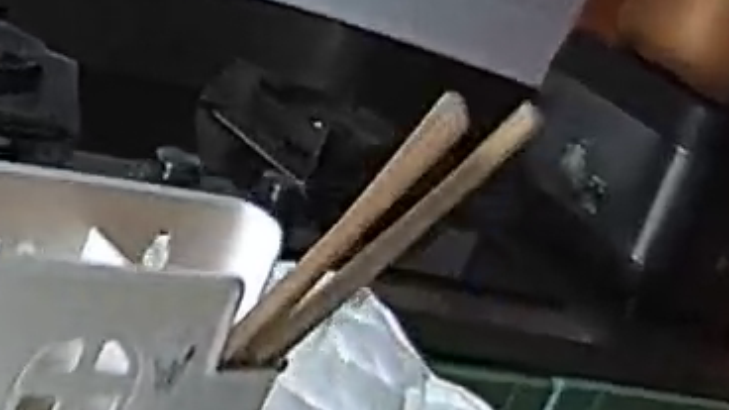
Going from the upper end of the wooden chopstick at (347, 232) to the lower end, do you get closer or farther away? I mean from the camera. Farther away.
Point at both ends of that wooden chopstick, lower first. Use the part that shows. (223, 357) and (466, 104)
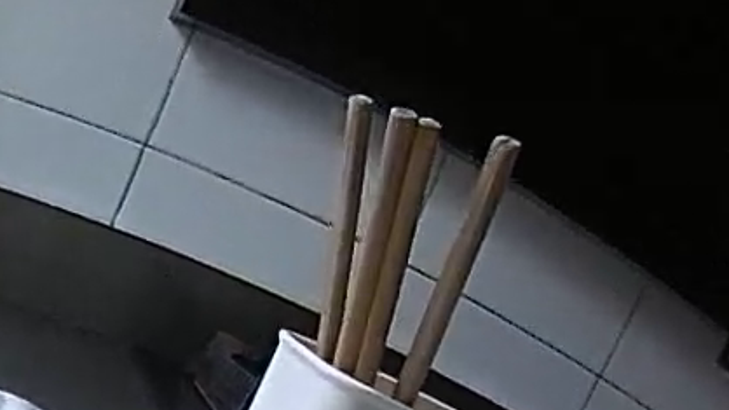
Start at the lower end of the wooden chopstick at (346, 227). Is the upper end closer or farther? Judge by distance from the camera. Closer.
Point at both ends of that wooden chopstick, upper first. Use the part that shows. (363, 95) and (326, 361)
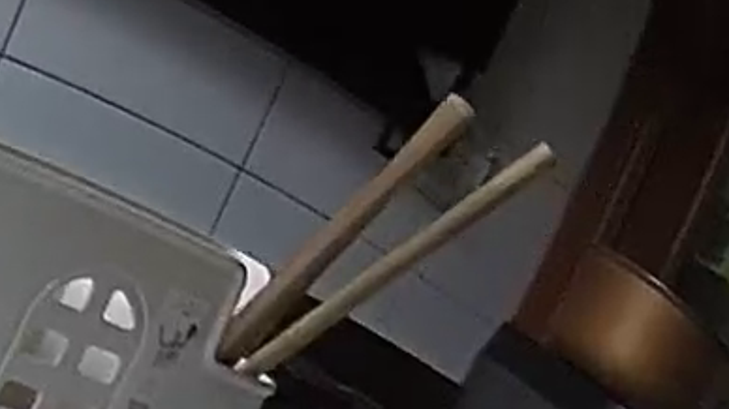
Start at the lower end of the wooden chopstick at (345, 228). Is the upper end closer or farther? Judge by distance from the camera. Closer.
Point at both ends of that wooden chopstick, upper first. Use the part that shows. (464, 101) and (223, 358)
